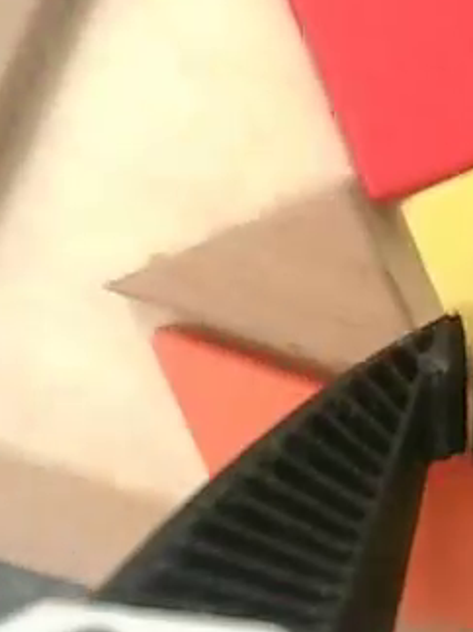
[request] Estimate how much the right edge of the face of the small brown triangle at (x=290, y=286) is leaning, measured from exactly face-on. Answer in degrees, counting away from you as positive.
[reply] -7
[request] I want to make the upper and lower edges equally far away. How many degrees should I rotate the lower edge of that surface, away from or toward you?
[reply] Turn it 7° toward me
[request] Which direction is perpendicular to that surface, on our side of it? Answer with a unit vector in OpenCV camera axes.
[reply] x=-0.17, y=0.14, z=-0.98
